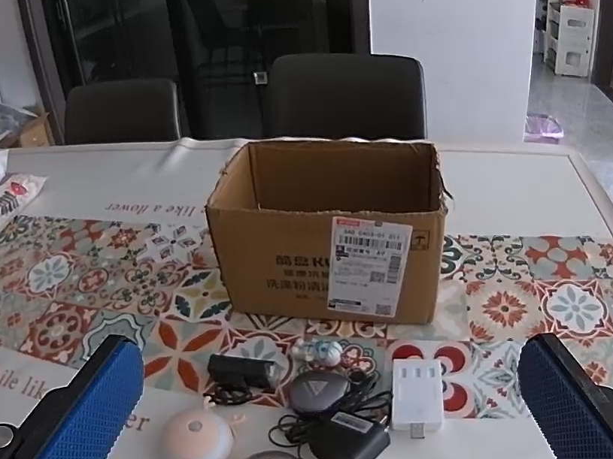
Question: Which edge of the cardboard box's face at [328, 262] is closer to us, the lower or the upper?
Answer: the upper edge

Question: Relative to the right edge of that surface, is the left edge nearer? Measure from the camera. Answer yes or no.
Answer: no

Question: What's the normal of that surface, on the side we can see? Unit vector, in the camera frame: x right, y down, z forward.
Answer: [-0.19, 0.60, -0.77]

